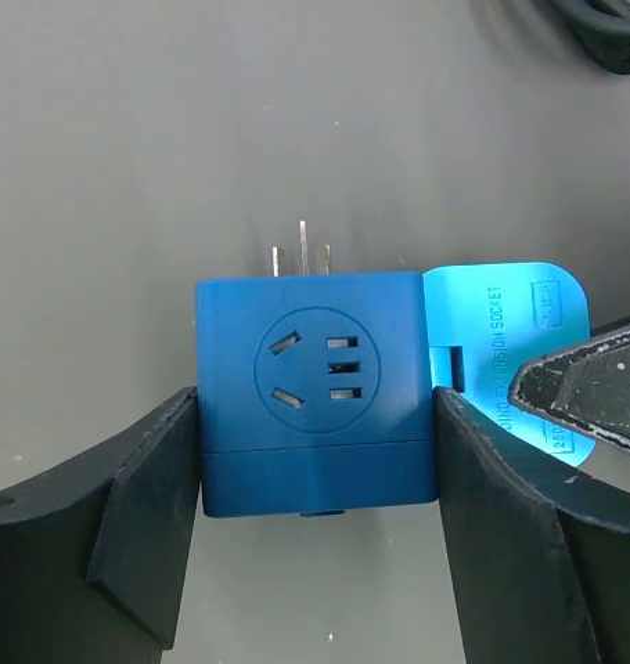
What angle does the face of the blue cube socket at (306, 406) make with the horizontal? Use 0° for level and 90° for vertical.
2 deg
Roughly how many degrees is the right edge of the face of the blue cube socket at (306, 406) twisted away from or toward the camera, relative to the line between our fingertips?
away from the camera by 4 deg
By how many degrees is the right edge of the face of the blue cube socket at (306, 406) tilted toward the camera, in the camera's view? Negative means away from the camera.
-2
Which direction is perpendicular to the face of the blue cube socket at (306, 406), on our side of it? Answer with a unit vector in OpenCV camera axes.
x=0.05, y=-0.16, z=-0.99
